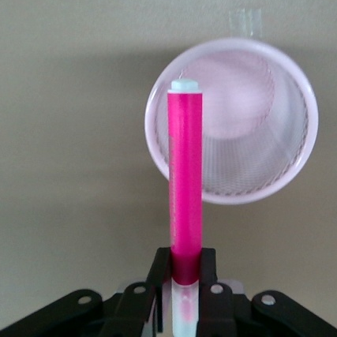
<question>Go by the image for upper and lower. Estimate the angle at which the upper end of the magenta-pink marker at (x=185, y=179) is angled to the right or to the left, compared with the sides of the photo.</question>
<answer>0 degrees.</answer>
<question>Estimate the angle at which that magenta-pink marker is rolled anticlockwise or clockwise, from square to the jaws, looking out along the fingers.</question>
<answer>2 degrees clockwise.</answer>
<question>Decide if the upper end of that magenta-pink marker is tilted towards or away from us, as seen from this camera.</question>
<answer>Towards.</answer>
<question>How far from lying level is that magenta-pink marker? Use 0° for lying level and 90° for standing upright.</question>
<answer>8 degrees.</answer>
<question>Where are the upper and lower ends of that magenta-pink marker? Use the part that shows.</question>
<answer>(x=186, y=79) and (x=184, y=284)</answer>
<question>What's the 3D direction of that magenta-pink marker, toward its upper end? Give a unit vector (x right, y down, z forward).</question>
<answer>x=-0.01, y=-0.95, z=-0.30</answer>
